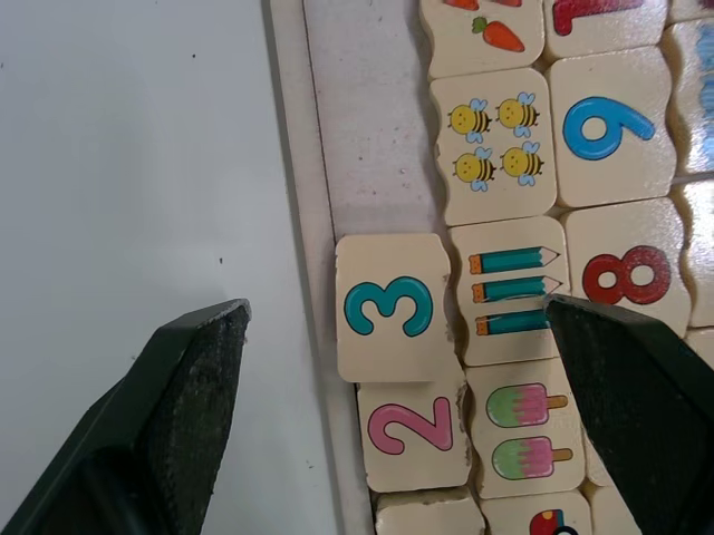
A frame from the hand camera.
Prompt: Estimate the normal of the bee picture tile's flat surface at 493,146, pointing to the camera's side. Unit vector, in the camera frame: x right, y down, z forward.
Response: (-0.06, 0.08, -0.99)

